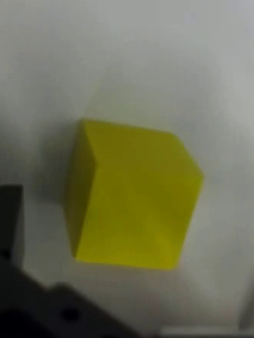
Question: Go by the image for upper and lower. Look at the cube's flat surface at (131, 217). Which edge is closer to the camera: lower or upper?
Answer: Upper.

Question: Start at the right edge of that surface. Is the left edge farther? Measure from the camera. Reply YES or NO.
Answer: NO

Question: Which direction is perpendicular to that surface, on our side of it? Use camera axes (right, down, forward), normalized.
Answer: x=0.19, y=0.44, z=-0.87

